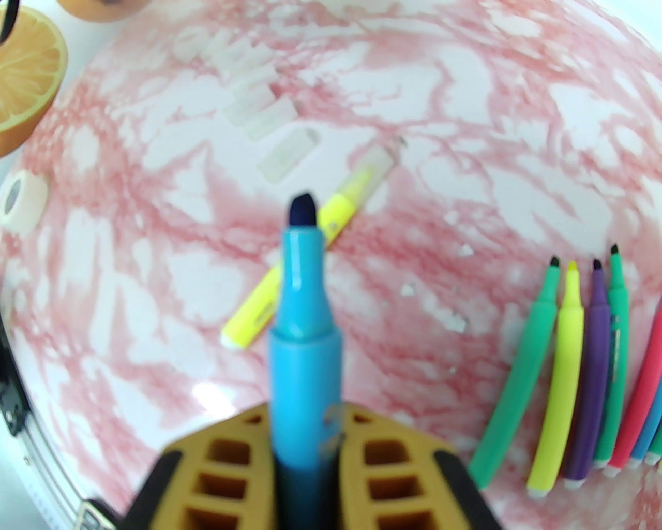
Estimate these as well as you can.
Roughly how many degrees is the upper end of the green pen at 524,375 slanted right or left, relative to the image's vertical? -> 20° right
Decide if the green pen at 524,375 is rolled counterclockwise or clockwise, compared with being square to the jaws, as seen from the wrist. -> clockwise
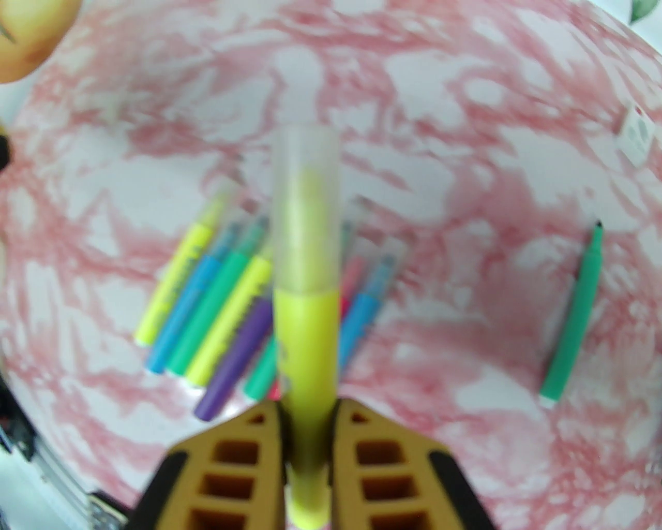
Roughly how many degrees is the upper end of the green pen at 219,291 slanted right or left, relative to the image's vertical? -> 31° right
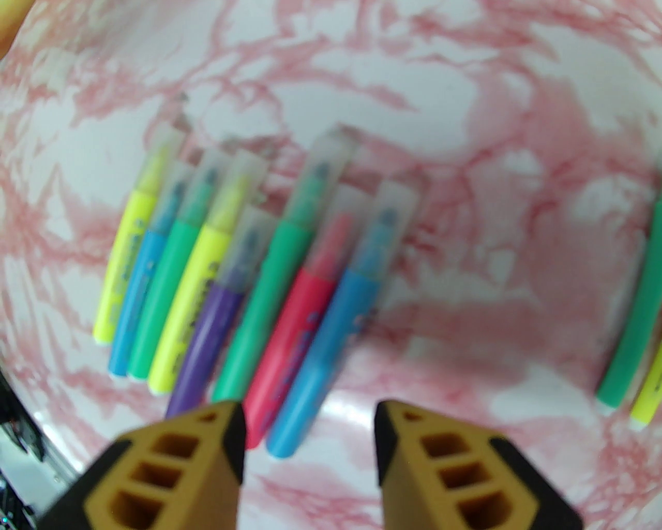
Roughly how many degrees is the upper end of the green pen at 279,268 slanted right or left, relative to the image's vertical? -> 22° right
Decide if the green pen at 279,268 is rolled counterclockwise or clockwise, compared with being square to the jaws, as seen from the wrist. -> clockwise
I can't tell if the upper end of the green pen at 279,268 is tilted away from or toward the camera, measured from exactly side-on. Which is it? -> toward the camera
